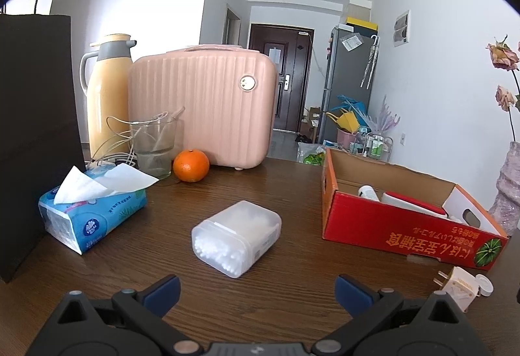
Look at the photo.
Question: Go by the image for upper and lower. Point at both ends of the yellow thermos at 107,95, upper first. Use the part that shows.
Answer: 121,33 and 101,158

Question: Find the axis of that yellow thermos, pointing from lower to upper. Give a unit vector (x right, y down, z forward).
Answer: x=0.18, y=-0.97, z=-0.18

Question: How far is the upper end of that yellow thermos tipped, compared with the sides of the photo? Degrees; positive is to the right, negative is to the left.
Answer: 9

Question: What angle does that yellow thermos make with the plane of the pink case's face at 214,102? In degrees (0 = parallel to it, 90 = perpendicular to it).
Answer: 13°

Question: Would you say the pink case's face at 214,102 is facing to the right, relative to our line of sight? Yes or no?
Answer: No

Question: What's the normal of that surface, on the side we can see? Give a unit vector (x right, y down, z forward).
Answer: x=-0.10, y=0.39, z=-0.92

